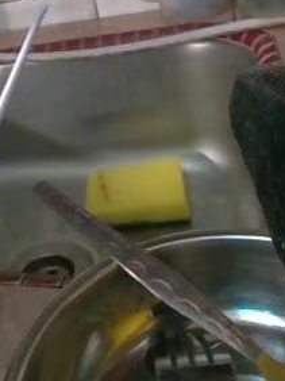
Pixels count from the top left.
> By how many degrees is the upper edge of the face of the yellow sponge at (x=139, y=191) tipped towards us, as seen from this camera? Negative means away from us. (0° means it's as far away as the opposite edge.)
-48
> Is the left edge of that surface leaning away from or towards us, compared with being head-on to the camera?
away from us
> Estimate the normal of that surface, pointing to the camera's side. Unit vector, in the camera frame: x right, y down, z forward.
x=-0.16, y=-0.73, z=-0.66
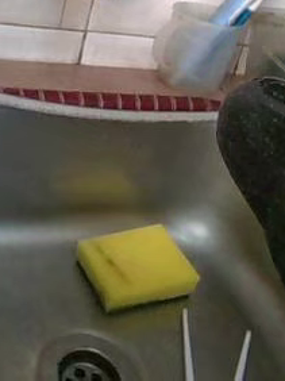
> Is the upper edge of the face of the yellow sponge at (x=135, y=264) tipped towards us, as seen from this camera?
no
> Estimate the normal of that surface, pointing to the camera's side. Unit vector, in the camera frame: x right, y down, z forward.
x=0.27, y=-0.72, z=-0.64
